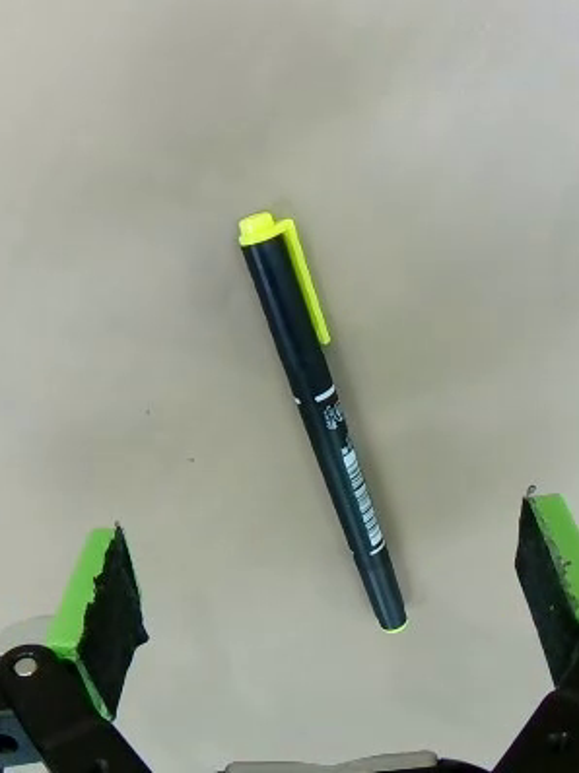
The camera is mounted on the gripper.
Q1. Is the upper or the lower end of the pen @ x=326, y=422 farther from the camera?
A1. lower

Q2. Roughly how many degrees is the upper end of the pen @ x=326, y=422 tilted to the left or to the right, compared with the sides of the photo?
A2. left by 18 degrees

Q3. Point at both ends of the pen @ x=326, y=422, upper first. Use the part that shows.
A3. x=257, y=213 and x=393, y=632

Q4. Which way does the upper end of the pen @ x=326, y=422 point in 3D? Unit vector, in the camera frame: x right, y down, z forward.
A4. x=-0.30, y=-0.88, z=-0.38

